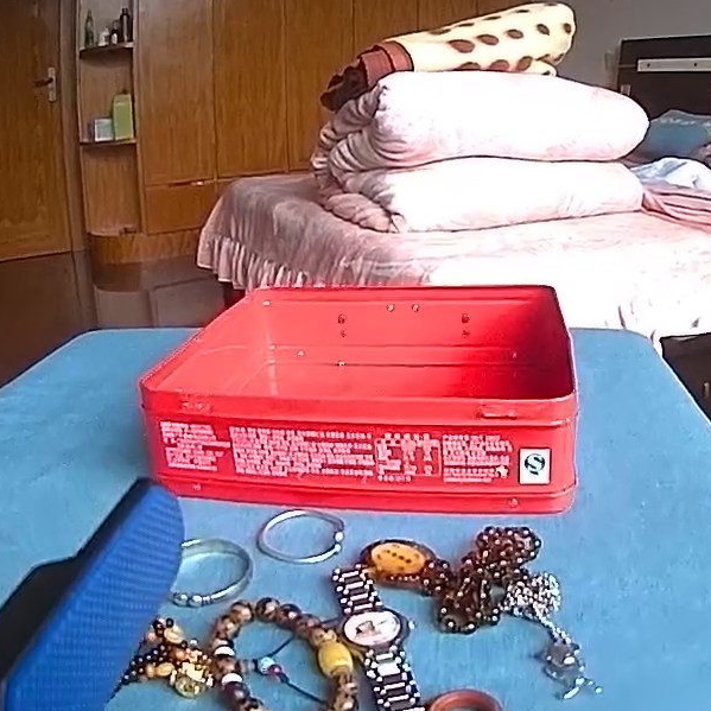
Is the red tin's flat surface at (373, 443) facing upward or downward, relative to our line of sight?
down
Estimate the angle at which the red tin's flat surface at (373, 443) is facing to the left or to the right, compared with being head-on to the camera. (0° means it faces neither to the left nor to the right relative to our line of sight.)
left by 11 degrees
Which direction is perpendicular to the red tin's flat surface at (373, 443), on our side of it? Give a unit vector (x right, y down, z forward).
(-0.20, 0.33, -0.92)
